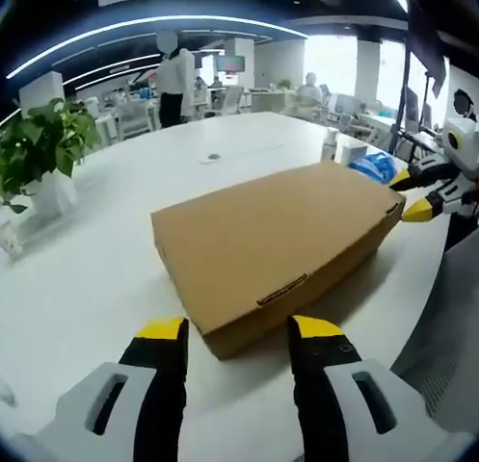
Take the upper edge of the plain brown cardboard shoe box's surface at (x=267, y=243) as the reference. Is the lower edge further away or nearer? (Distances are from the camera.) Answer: nearer
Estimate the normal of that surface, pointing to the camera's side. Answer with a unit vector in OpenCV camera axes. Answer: x=-0.03, y=-0.76, z=-0.65
